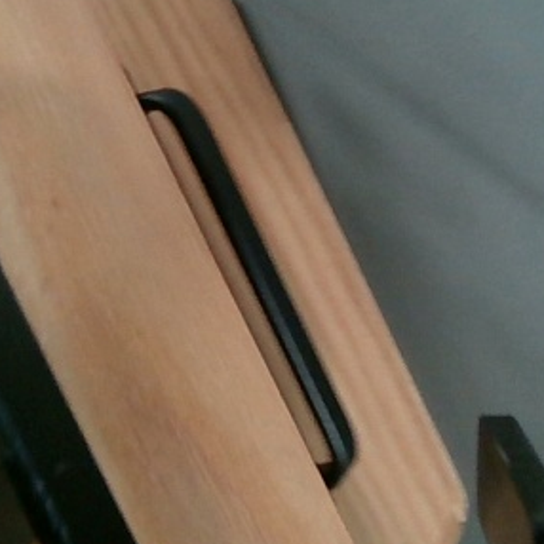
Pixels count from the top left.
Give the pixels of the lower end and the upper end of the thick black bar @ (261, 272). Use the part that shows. (357, 474) and (171, 80)
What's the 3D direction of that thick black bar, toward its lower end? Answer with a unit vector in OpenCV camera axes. (0.43, 0.90, 0.09)
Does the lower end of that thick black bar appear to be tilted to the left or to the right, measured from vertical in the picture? Right.
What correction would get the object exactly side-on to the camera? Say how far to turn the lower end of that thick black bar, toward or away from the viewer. Turn it toward the viewer by 5 degrees.
